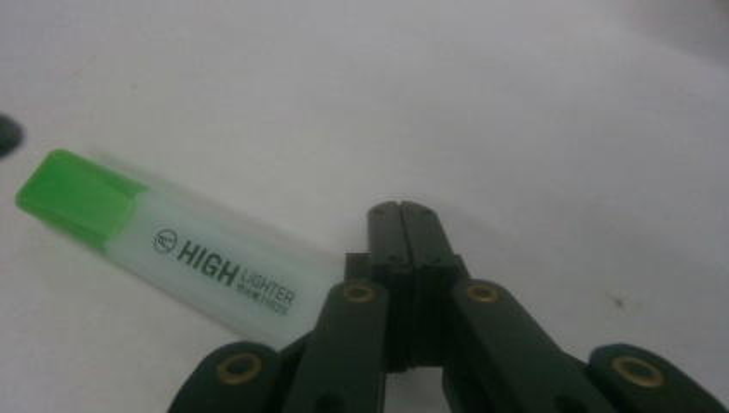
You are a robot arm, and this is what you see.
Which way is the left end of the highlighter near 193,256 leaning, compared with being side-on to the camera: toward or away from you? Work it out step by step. Ends: left 33,174; right 320,320
Axis, right to left (right, down, forward): (-0.90, -0.40, 0.16)
Result: away
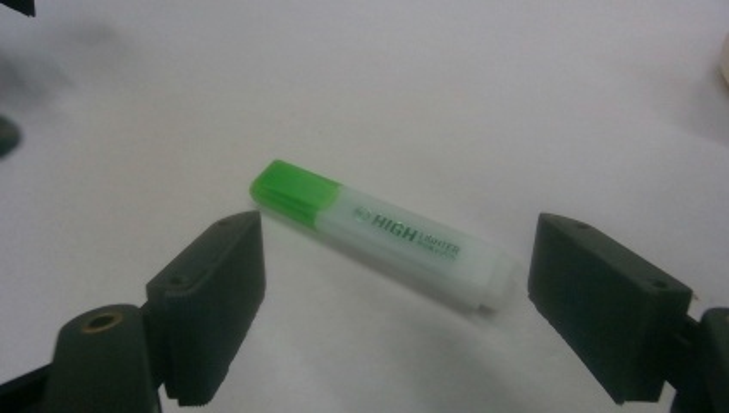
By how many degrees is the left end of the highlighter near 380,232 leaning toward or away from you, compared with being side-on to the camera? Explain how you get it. Ends: left 256,174; right 510,292
Axis, right to left (right, down, forward): (-0.86, -0.38, 0.33)
Result: away by 18 degrees
